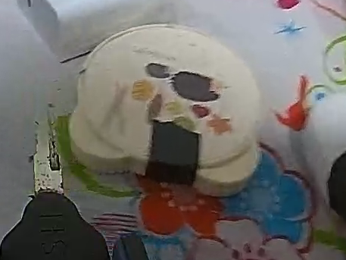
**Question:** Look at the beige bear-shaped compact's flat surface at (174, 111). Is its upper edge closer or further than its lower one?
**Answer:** Further.

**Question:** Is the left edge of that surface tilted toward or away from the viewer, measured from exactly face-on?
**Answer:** Toward.

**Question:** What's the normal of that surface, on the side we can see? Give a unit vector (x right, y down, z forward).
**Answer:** (0.14, -0.60, -0.79)

